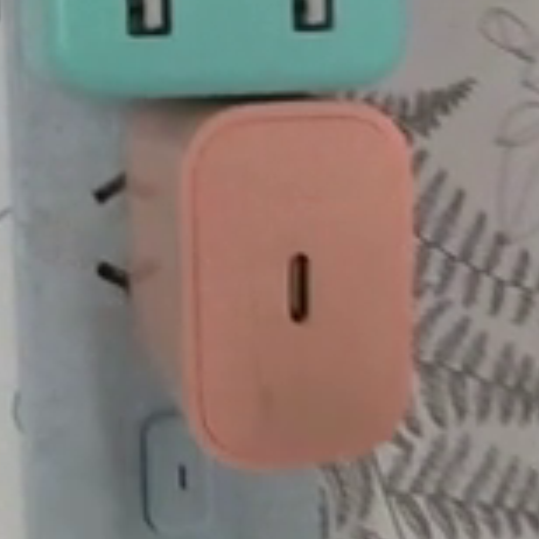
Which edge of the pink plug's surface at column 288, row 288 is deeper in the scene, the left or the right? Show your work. Normal (right, down, forward): x=0.25, y=0.18, z=-0.95
Result: Right
